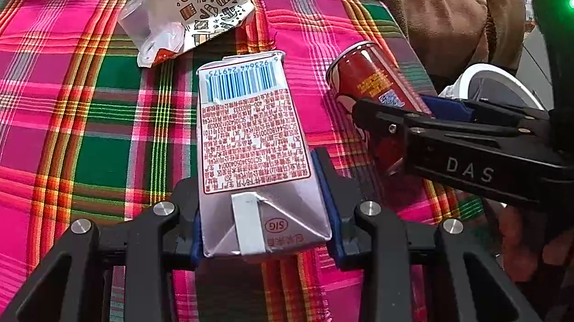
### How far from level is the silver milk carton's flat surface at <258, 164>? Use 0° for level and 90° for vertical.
15°

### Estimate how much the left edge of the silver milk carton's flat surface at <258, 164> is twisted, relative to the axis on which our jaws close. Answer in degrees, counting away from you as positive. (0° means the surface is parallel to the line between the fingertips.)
5

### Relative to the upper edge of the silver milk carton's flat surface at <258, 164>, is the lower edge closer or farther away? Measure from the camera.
Closer

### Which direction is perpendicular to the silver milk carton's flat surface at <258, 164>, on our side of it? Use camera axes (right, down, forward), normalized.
(-0.02, -0.37, -0.93)

